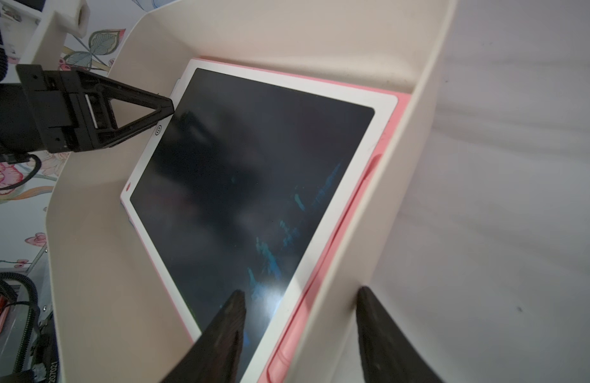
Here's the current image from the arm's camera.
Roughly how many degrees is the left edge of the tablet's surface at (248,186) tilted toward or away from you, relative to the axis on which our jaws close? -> Away from me by 31 deg
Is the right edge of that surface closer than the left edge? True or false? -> True
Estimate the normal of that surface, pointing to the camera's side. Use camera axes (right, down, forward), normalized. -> x=-0.53, y=-0.20, z=-0.82
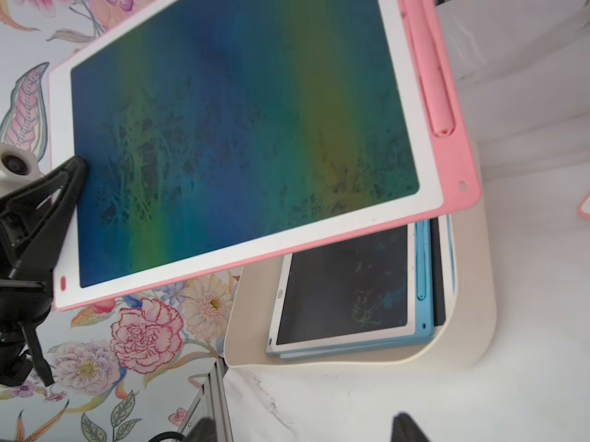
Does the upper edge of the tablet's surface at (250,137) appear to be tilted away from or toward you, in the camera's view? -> Away from me
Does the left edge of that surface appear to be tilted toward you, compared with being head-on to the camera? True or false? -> False
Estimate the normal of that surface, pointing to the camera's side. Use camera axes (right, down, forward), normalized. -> x=-0.36, y=-0.23, z=-0.90
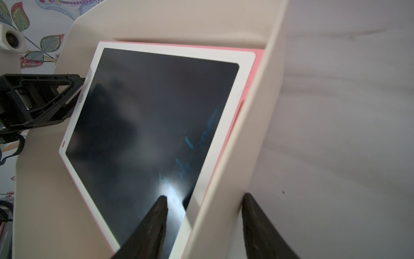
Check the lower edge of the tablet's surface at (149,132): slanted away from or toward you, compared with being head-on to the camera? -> Toward me
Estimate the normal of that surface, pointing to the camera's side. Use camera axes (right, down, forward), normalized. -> x=-0.47, y=-0.10, z=-0.88
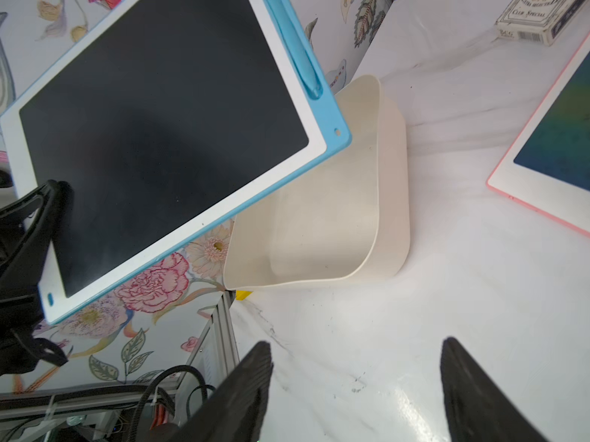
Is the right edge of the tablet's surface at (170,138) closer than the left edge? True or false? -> True
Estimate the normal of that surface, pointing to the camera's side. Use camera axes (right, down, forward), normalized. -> x=-0.45, y=-0.02, z=-0.89
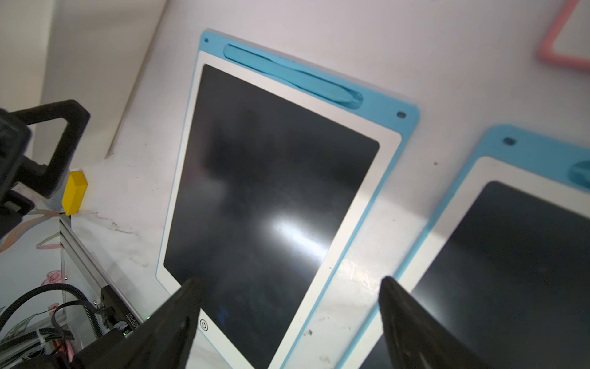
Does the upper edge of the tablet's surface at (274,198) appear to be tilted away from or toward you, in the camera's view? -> Toward me
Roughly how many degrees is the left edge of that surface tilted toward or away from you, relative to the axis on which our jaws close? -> Away from me by 27 deg
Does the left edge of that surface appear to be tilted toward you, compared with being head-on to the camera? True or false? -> False
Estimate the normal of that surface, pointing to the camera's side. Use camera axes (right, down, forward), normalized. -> x=-0.43, y=0.19, z=-0.89
